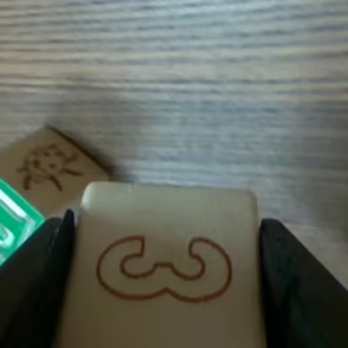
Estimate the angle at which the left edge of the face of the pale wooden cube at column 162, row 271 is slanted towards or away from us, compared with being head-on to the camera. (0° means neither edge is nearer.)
1° towards
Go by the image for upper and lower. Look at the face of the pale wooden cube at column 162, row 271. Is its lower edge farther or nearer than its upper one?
nearer
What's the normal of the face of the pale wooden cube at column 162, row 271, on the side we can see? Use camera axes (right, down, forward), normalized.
x=0.03, y=-0.59, z=-0.81
